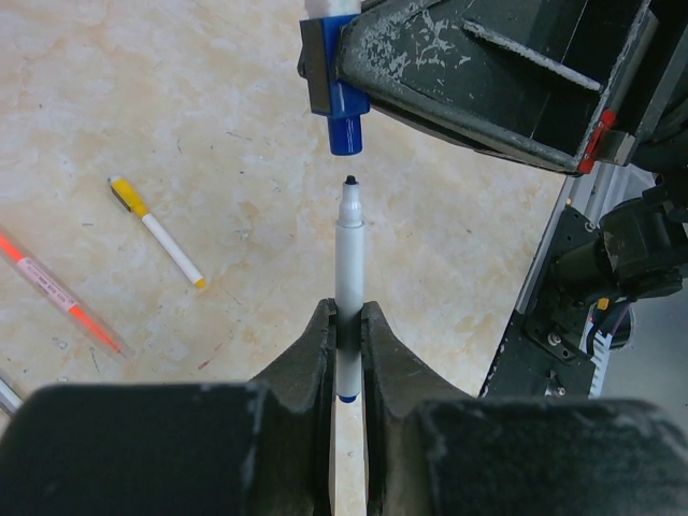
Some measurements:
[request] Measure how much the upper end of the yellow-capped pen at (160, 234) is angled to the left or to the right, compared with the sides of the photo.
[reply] To the left by 40°.
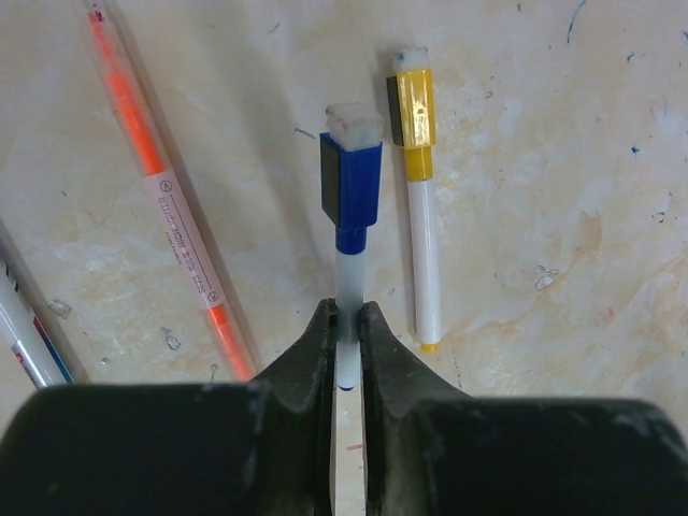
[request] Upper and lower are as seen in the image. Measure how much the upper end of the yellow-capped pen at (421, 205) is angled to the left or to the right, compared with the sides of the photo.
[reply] To the left by 4°.
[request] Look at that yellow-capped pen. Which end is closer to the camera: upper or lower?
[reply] The upper end.
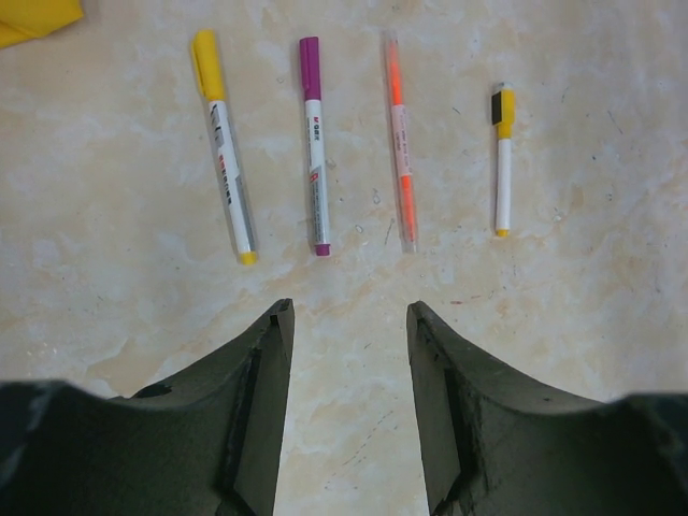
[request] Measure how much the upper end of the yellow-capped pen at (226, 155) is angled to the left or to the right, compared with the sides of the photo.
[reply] To the left by 12°.
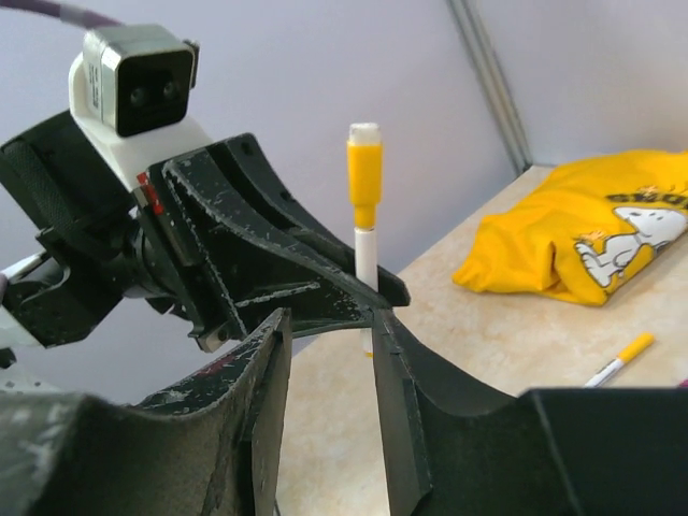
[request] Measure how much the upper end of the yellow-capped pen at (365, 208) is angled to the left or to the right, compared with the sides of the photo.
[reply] To the left by 1°.
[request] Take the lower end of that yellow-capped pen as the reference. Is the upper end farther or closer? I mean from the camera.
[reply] Closer.
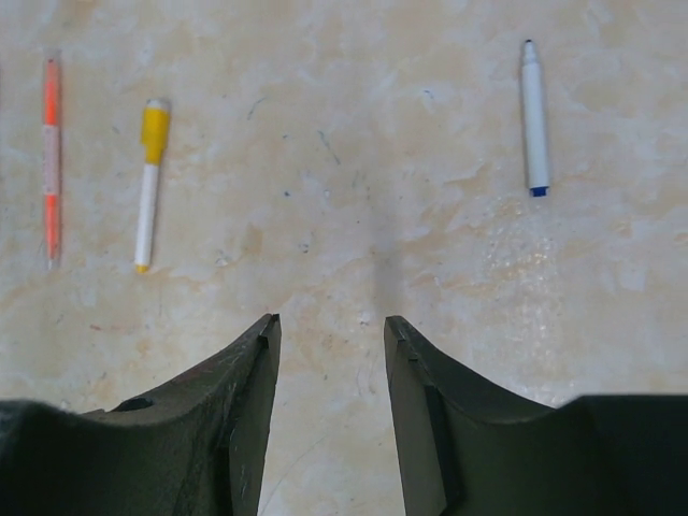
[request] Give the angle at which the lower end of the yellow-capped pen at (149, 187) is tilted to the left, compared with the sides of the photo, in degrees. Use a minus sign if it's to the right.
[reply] 6
